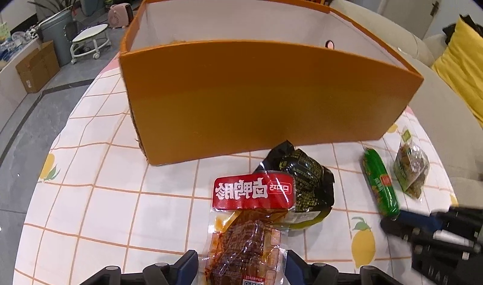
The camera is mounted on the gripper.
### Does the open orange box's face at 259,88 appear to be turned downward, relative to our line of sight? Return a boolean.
true

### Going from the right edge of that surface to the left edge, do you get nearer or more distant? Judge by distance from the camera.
nearer

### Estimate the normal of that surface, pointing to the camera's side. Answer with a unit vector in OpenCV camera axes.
[0.26, 0.74, -0.62]

